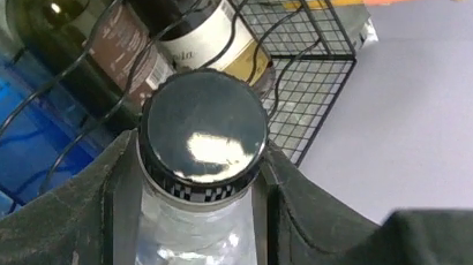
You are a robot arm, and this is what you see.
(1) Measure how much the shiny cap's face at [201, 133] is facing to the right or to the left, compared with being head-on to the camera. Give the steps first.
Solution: Normal (right, down, forward): x=0.10, y=-0.19, z=-0.98
Result: to the right by 2°
